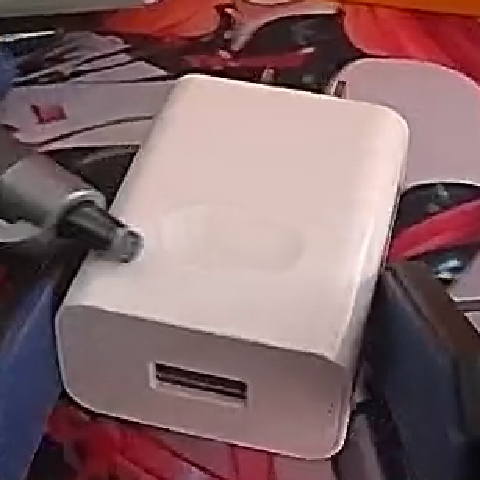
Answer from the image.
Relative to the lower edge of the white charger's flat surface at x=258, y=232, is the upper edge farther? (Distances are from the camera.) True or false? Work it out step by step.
Normal (right, down, forward): (-0.05, -0.64, -0.77)
Result: true
